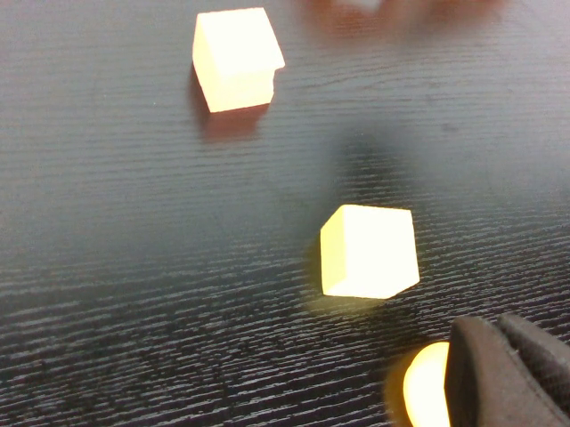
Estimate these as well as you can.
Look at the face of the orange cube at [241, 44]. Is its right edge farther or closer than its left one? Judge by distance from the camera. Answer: Farther
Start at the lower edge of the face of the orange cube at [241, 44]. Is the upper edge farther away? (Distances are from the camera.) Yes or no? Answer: Yes
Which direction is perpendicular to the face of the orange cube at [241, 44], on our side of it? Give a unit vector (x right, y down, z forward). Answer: (0.23, -0.40, -0.89)
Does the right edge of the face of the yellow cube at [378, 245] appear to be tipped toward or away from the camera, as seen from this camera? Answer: Away from the camera
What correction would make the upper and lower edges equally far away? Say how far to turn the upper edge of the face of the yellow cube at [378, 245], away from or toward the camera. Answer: Turn it toward the camera by 19 deg
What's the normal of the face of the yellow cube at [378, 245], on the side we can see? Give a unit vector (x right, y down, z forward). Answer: (0.22, -0.36, -0.91)
